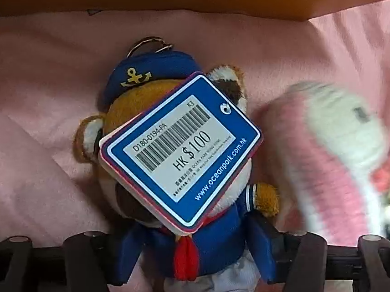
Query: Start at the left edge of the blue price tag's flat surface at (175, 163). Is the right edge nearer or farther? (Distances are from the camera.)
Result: Farther.
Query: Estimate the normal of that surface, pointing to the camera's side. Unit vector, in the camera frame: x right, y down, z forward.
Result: x=0.42, y=-0.37, z=-0.83
